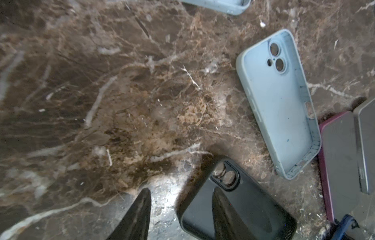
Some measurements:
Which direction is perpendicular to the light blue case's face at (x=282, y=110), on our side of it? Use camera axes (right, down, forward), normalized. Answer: [0.35, 0.06, -0.94]
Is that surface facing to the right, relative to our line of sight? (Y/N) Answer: Y
